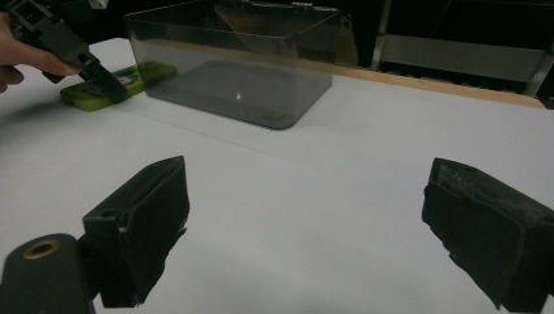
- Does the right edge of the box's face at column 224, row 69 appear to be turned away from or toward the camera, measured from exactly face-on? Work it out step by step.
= Normal (right, down, forward): [-0.46, 0.54, -0.70]
Result: Toward.
